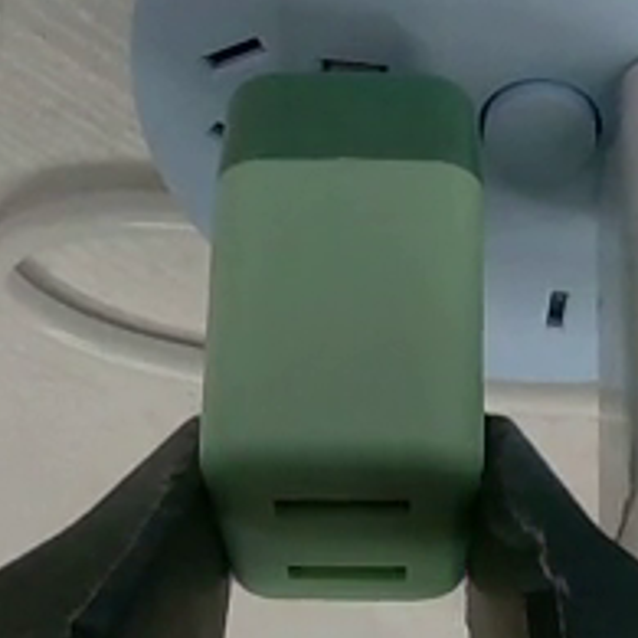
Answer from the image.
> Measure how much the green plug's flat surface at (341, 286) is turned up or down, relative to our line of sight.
Up by 22°.
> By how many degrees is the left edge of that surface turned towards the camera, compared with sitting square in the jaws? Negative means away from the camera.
-2
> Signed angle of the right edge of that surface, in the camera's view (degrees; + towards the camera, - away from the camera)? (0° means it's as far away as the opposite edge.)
4
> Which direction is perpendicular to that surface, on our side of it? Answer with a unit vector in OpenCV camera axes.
(-0.09, -0.36, -0.93)
